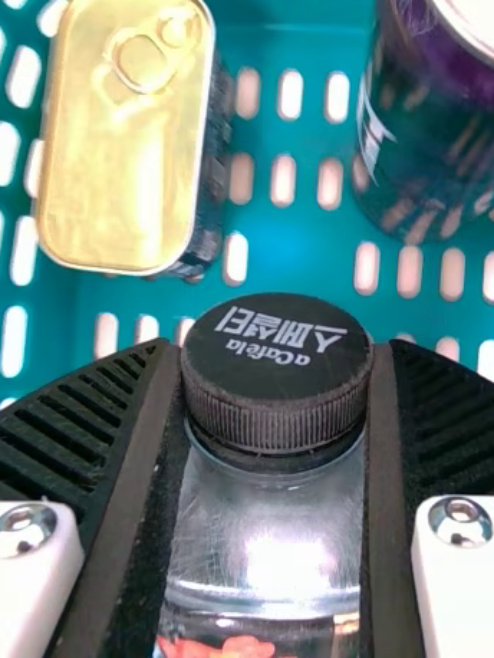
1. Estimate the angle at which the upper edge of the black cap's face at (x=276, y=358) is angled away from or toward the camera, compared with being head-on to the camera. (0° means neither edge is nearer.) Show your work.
Normal (right, down, forward): x=-0.05, y=-0.82, z=-0.58
Result: 52 deg away
